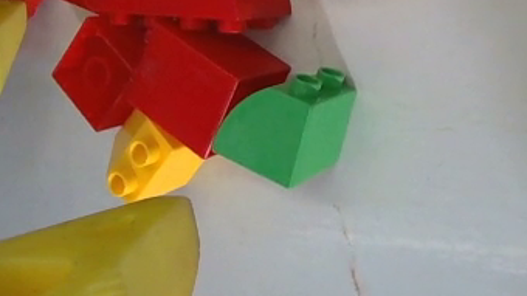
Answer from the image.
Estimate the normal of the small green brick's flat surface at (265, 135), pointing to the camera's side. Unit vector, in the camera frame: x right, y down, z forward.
x=-0.57, y=0.23, z=-0.79
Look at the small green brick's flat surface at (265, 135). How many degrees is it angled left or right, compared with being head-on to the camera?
35 deg left
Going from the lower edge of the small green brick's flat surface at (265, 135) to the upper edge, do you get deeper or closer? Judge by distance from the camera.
closer
